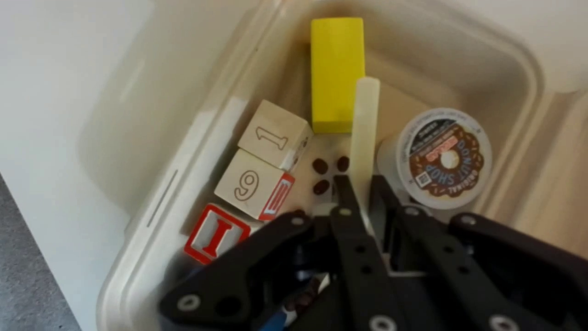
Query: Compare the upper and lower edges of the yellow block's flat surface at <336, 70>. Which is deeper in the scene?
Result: Upper.
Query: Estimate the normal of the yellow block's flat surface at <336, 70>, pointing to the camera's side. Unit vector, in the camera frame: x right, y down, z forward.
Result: x=-0.04, y=-0.11, z=-0.99
